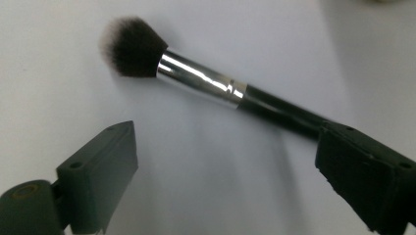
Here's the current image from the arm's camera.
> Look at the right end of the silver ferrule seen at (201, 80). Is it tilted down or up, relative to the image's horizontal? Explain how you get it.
Ends: right (242, 97); left (159, 62)
Result: down
